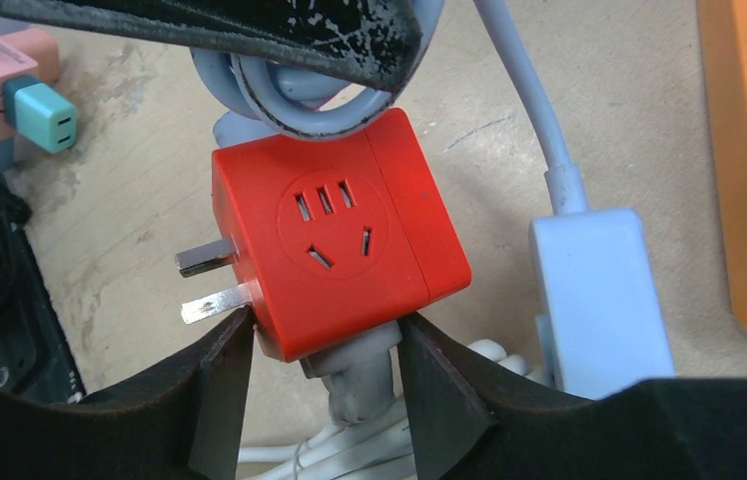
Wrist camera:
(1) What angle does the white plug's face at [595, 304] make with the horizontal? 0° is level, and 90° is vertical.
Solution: 5 degrees
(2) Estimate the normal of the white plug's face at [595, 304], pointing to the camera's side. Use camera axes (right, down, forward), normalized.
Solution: [-0.28, -0.24, -0.93]
